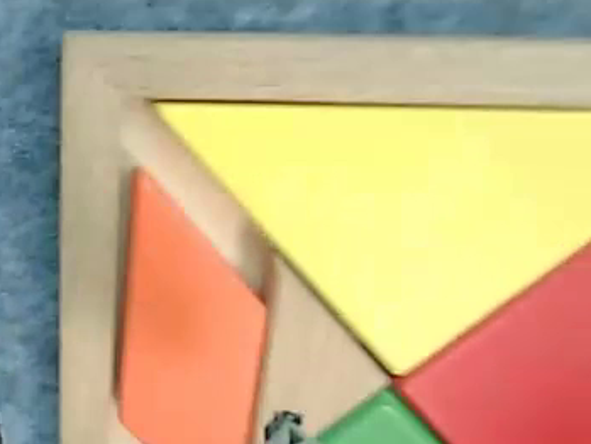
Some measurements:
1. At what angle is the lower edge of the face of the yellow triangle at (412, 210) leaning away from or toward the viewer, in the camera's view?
Away by 17°
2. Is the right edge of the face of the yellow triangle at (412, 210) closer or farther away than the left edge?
Farther away
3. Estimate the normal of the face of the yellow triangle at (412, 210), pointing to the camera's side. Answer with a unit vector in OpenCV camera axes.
[0.27, 0.27, -0.92]
